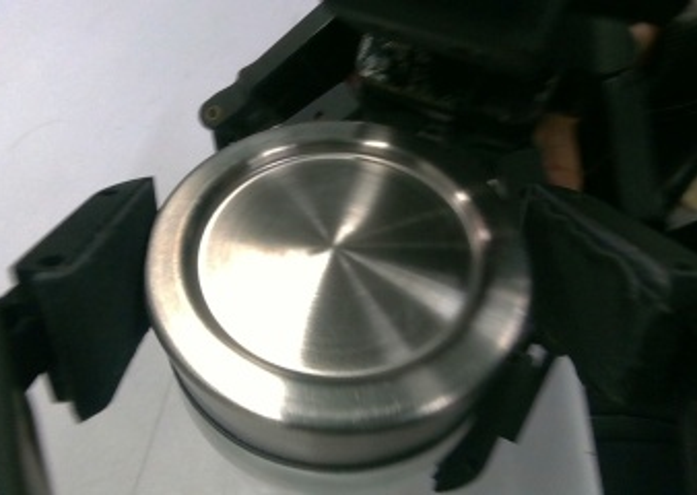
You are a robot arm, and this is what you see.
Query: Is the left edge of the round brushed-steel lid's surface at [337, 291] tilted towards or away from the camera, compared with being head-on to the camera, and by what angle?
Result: towards the camera by 4 deg
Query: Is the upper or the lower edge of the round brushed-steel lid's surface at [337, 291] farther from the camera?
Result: the upper edge
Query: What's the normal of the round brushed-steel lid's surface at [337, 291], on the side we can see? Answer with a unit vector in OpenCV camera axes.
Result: (0.08, -0.55, -0.83)
